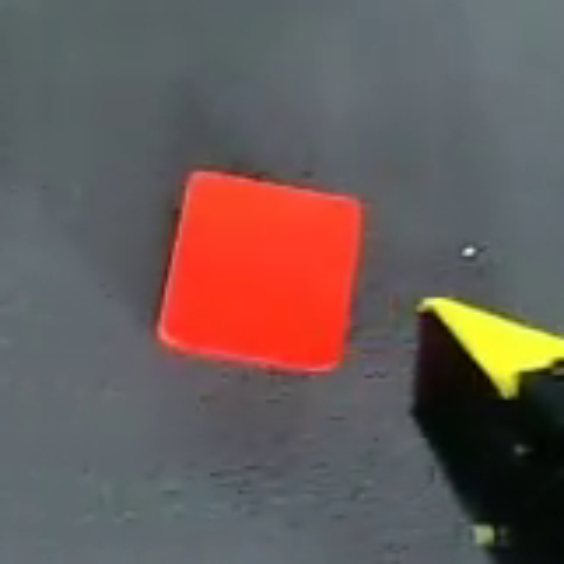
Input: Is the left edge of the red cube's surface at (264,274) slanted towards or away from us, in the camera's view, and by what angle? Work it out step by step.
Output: Normal (right, down, forward): [0.13, -0.11, -0.99]
Result: towards us by 6 degrees
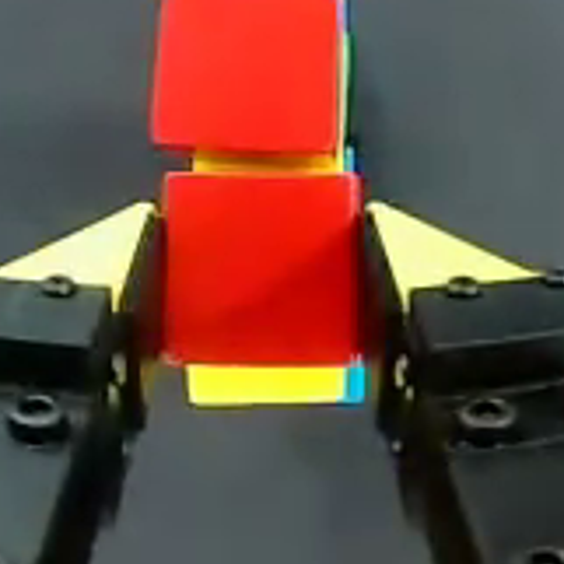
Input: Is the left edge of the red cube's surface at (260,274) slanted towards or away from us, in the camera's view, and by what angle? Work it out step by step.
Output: Normal (right, down, forward): [-0.02, 0.24, -0.97]
Result: away from us by 3 degrees
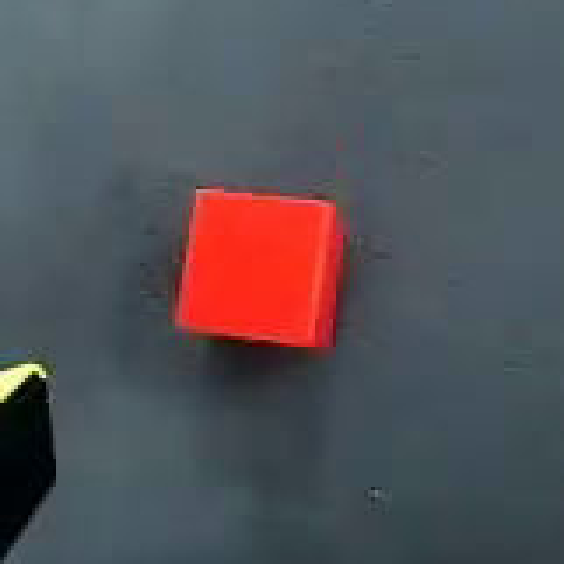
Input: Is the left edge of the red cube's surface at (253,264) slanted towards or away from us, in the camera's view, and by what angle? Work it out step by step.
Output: Normal (right, down, forward): [-0.18, -0.14, -0.97]
Result: away from us by 12 degrees
